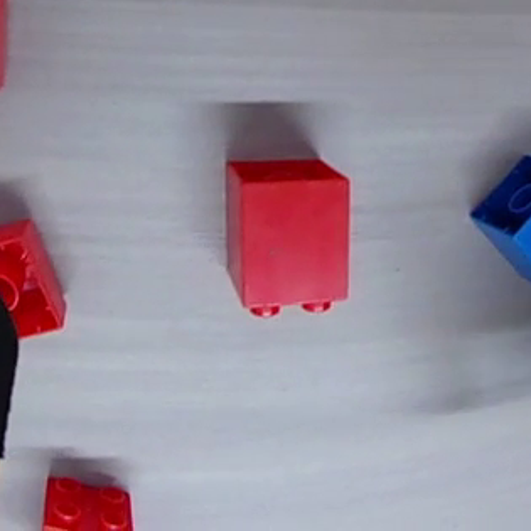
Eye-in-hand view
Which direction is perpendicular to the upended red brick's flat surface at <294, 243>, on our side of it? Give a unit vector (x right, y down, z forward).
x=0.20, y=0.31, z=-0.93
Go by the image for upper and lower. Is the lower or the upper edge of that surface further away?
the lower edge
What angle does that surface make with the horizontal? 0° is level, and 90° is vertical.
1 degree
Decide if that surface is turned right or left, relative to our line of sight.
right
